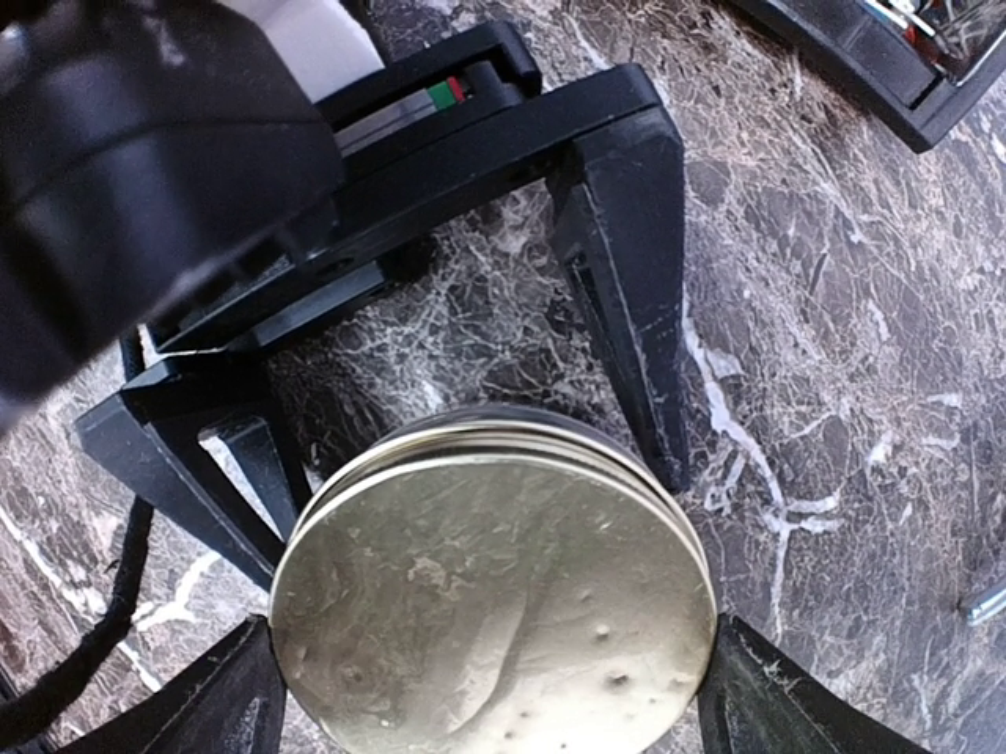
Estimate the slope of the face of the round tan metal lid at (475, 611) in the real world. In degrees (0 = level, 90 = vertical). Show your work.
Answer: Normal (right, down, forward): [-0.01, 0.09, -1.00]
Up: [0.03, 0.01, -1.00]
Result: 5 degrees.
